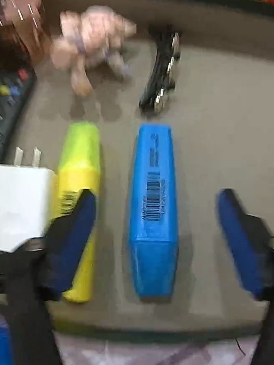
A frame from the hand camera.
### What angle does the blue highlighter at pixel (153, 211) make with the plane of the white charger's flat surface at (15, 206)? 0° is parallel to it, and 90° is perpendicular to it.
2 deg

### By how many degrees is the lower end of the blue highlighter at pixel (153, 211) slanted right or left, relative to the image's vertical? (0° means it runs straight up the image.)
1 deg left

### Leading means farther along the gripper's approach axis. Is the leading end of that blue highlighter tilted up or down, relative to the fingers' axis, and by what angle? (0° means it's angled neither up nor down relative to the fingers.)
44 deg up

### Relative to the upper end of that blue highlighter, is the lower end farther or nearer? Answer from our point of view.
Nearer

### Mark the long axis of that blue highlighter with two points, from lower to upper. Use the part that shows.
(152, 298) and (154, 124)

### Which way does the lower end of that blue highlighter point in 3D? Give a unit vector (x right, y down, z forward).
x=-0.04, y=0.95, z=-0.32

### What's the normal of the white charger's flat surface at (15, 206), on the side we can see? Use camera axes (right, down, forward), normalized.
x=0.01, y=-0.28, z=-0.96

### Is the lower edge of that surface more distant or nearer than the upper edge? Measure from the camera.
Nearer

